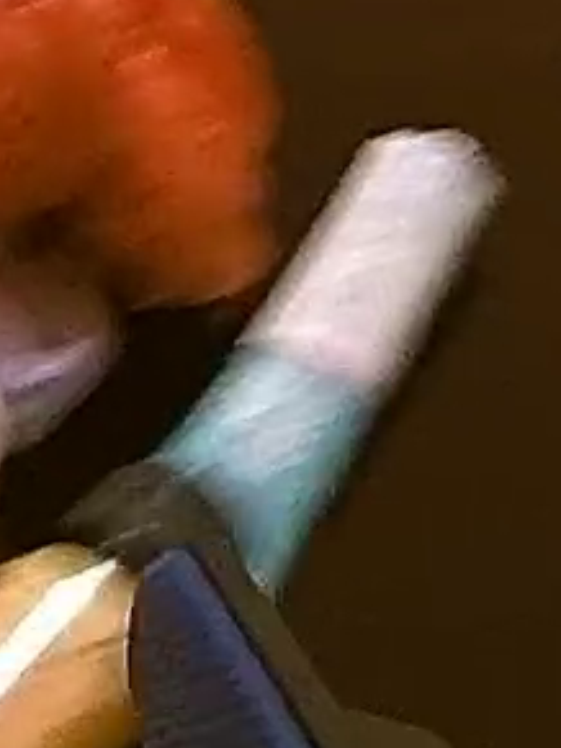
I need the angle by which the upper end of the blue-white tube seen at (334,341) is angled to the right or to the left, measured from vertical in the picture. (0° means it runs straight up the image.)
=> 30° to the right
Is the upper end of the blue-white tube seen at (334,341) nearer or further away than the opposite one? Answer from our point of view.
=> further away
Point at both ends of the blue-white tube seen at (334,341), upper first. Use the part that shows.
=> (452,127) and (206,549)
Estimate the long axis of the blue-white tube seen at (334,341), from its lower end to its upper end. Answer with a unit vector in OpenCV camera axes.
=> [0.44, -0.70, 0.57]
